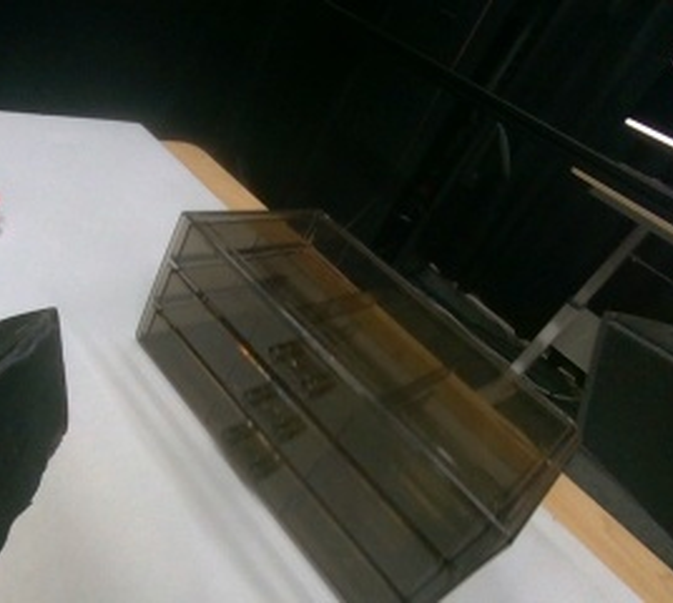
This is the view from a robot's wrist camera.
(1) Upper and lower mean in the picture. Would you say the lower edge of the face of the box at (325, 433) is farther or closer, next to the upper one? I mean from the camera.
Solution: Farther
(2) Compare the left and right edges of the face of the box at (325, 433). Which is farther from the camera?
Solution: Left
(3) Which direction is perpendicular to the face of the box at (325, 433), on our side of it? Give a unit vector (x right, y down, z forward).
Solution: [-0.55, 0.11, -0.83]
